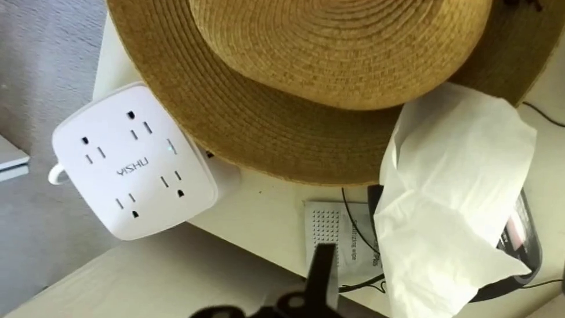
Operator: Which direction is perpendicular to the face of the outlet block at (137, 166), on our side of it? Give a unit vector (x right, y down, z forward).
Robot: (-0.31, 0.28, -0.91)
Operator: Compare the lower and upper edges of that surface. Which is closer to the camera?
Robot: The upper edge.
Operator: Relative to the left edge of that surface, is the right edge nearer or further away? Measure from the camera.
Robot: Nearer.
